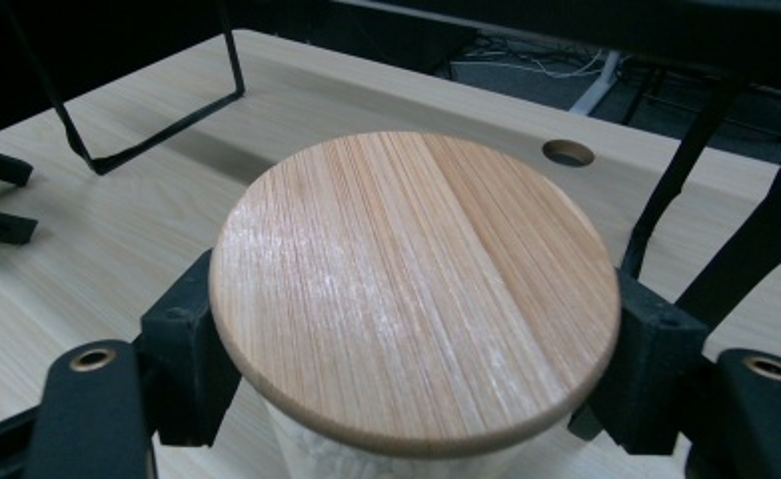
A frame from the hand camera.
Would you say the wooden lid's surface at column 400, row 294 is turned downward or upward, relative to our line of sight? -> upward
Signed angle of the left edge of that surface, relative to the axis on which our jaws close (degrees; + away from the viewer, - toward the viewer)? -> 0
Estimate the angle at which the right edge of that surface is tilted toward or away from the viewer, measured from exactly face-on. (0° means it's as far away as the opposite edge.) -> 6° away from the viewer
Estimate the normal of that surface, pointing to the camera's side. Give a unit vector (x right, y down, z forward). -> [0.07, -0.69, -0.72]
